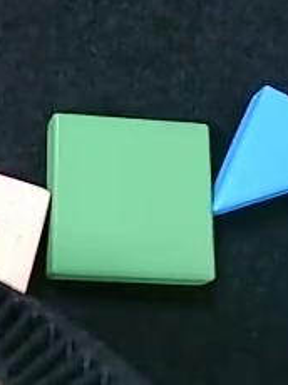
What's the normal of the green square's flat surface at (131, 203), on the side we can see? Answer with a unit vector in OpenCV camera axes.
[0.28, -0.24, -0.93]

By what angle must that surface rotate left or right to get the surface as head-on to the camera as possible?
Turn it 16° left.

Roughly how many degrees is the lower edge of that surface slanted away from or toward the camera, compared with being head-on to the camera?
14° toward.

